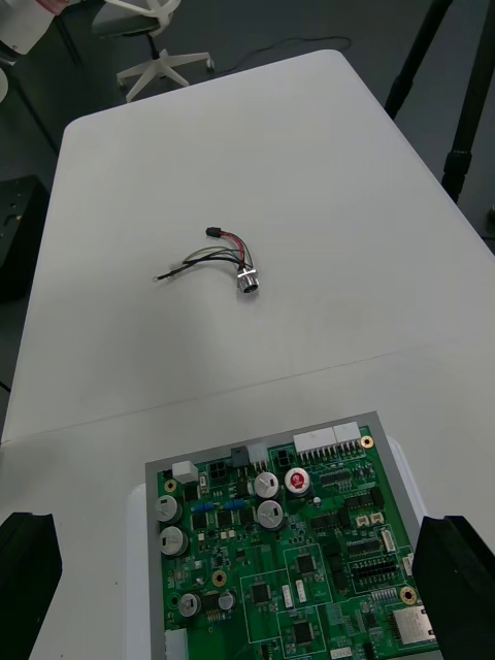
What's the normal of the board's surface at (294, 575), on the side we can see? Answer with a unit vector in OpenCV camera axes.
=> x=-0.18, y=-0.52, z=-0.83
